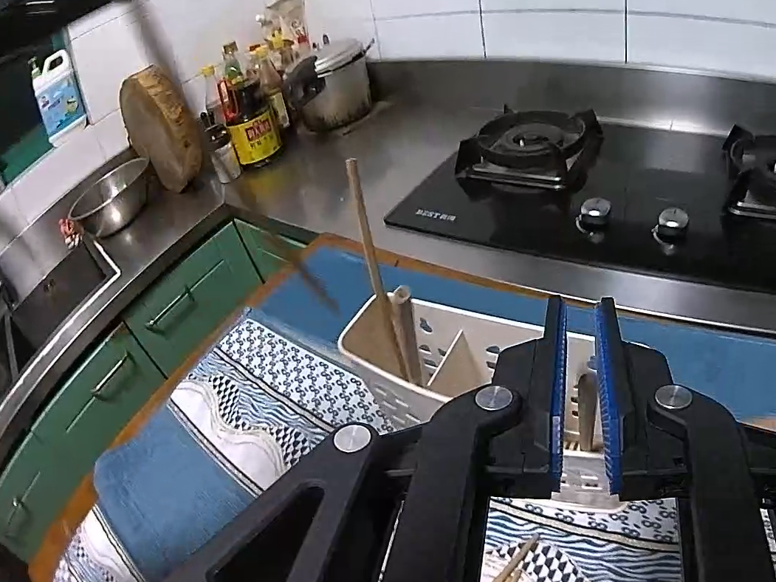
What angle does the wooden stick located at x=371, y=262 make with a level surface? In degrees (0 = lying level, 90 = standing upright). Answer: 66°.
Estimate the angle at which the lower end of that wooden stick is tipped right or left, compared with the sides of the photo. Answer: 12° right.
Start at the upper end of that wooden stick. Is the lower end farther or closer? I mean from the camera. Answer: Farther.
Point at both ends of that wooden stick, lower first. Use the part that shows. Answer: x=397, y=364 and x=352, y=157
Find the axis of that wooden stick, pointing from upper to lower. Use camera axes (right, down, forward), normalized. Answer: [0.21, 0.95, 0.25]
